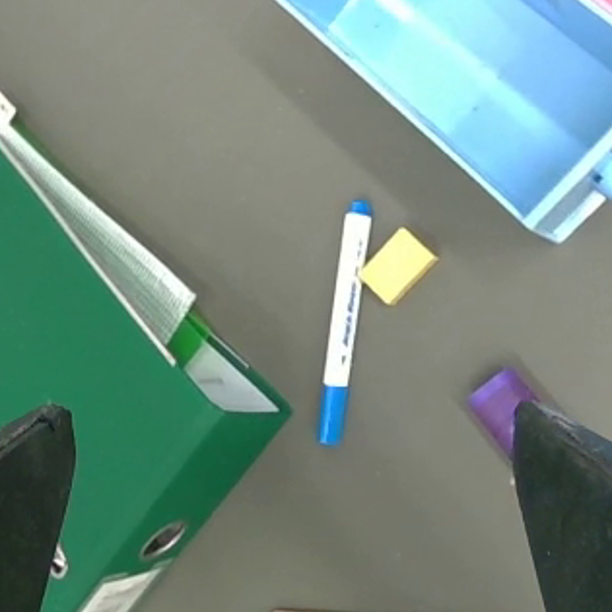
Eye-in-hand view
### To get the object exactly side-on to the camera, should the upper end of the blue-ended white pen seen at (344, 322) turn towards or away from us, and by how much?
0°

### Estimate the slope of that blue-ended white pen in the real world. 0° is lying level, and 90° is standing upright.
1°

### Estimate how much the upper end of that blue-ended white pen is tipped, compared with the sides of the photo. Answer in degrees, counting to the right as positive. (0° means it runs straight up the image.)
8

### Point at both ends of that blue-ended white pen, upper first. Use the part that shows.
(360, 200) and (327, 444)

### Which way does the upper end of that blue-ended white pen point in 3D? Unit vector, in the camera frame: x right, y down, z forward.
(0.14, -0.99, 0.02)

